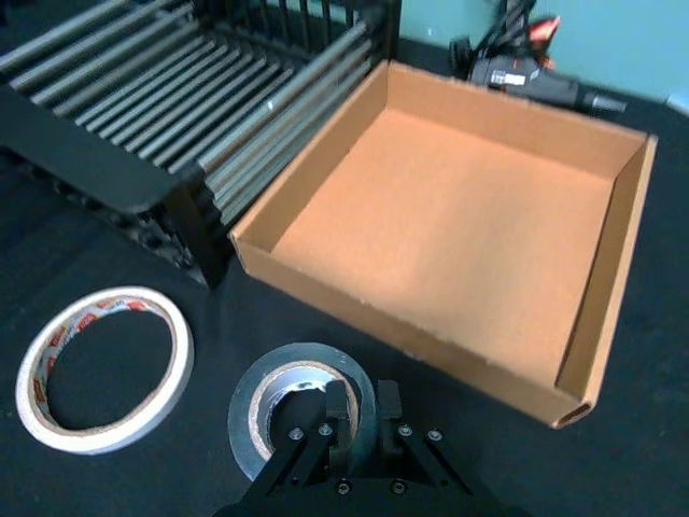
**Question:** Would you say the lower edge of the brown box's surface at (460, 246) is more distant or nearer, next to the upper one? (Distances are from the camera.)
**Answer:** Nearer

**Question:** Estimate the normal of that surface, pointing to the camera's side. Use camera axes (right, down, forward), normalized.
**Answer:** (-0.04, -0.57, -0.82)

